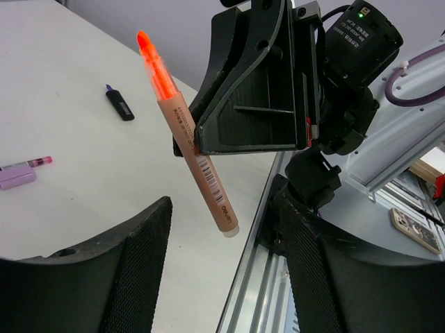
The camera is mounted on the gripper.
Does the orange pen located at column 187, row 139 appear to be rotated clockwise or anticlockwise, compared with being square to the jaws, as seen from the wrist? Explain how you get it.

Ends: upper column 139, row 31; lower column 231, row 236
Axis, lower to upper (right, down, forward): [-0.35, -0.84, -0.42]
Fingers: [0.01, -0.77, 0.64]
Result: anticlockwise

